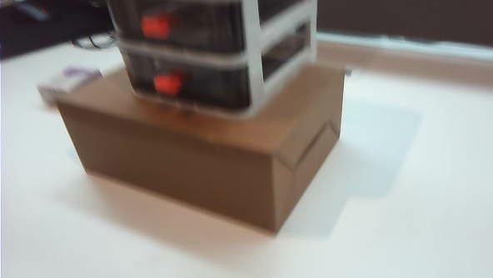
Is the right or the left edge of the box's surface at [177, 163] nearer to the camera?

Right

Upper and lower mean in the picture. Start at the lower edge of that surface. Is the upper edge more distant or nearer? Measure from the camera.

Nearer

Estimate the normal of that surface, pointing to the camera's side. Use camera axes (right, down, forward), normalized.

[-0.50, 0.49, -0.71]

